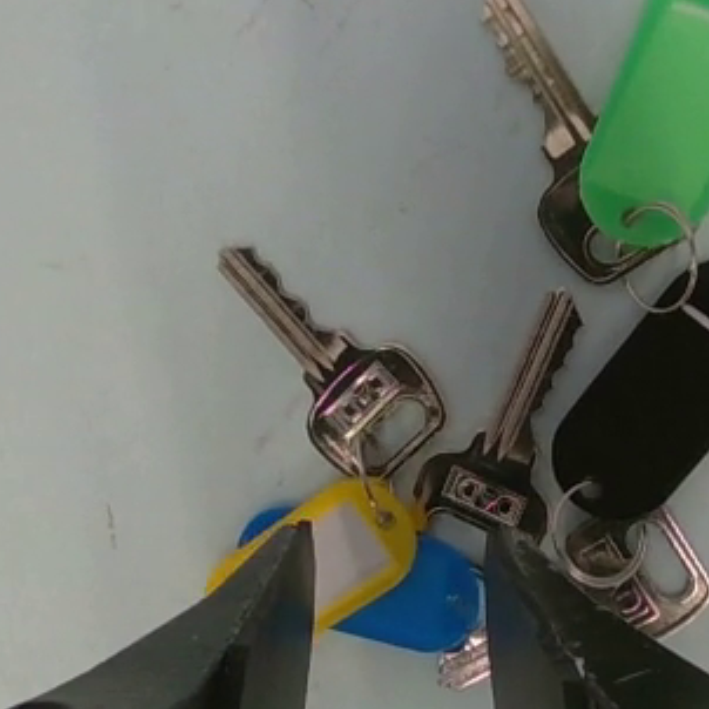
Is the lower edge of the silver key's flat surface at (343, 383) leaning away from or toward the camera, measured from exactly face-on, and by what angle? Away by 2 degrees
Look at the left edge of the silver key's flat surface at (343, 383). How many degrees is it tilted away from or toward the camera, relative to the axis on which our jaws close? Away by 16 degrees
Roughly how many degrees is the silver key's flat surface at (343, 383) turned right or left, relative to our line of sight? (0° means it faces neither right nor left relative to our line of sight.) Left by 20 degrees
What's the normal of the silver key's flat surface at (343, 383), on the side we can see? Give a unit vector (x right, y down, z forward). x=-0.33, y=0.00, z=-0.94
